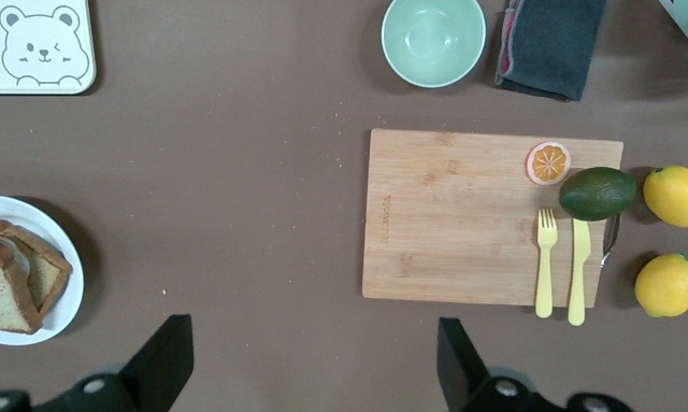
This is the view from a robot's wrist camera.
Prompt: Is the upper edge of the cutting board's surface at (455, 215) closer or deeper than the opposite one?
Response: Closer.

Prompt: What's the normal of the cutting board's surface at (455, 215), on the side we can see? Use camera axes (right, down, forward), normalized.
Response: [-0.04, 0.27, -0.96]

